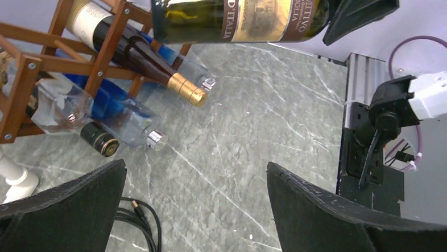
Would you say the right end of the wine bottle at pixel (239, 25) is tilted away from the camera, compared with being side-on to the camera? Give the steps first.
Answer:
Ends: right (332, 24); left (152, 26)
Axis, left to right (right, down, forward): [0.98, -0.06, 0.20]
Result: Yep.
